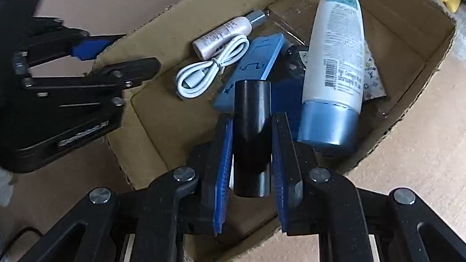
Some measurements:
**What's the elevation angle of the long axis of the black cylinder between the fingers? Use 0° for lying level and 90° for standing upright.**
19°

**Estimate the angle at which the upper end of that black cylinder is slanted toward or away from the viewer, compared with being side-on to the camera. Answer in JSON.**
{"direction": "toward", "degrees": 4}

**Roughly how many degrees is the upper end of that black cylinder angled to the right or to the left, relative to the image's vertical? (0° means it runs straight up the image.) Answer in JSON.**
{"direction": "none", "degrees": 0}

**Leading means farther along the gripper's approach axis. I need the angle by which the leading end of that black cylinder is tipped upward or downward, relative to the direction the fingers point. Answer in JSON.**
{"direction": "up", "degrees": 61}

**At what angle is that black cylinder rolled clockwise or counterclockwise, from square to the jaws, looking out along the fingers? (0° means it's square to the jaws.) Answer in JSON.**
{"direction": "none", "degrees": 0}

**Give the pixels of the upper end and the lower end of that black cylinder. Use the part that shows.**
(252, 80) and (252, 197)

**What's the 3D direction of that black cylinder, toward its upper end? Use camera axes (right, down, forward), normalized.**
(0.01, -1.00, -0.04)

